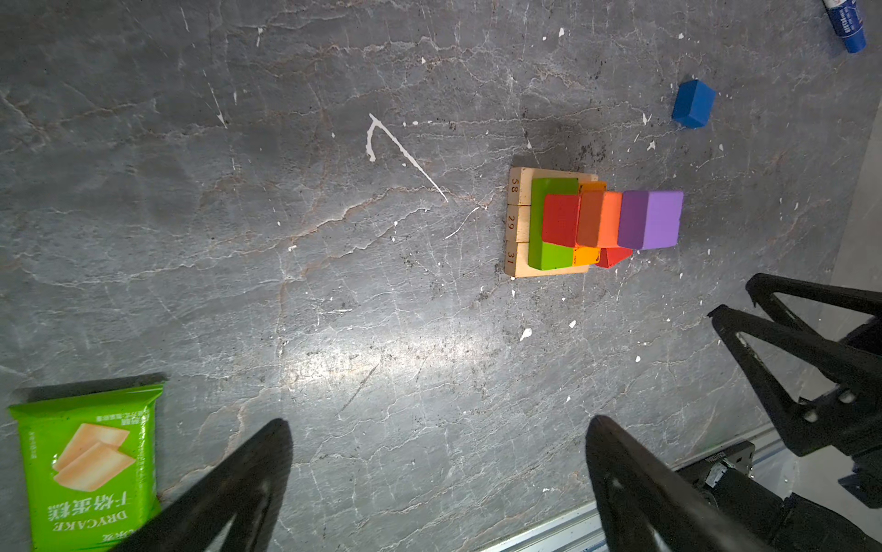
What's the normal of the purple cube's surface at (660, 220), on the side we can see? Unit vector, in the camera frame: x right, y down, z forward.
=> x=0.42, y=0.21, z=-0.88
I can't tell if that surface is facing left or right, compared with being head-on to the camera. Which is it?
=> right
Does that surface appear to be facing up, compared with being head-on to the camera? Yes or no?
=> no
